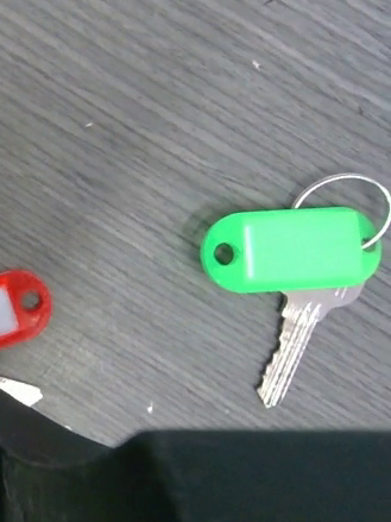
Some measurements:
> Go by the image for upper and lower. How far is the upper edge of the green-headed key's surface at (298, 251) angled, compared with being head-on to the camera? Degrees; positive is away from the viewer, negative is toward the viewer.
5
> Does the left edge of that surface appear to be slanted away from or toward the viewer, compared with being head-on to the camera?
Toward
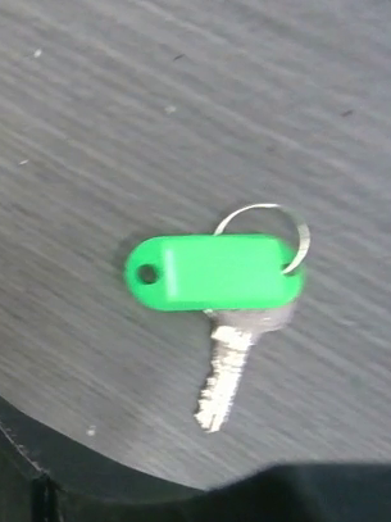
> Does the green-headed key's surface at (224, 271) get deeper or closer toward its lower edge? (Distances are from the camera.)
Closer
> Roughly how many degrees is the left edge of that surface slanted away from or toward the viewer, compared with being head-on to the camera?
28° toward
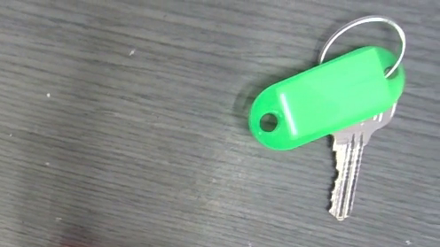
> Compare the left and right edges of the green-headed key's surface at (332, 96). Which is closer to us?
Left
